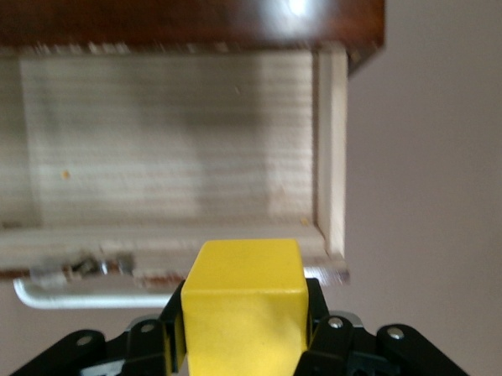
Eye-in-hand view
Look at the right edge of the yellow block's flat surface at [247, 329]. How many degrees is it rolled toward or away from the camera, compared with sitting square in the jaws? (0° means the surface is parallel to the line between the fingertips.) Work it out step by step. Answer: Normal (right, down, forward): [-0.05, 0.21, -0.98]
Line between the fingertips: [1.00, -0.01, -0.05]
Result: 0 degrees.
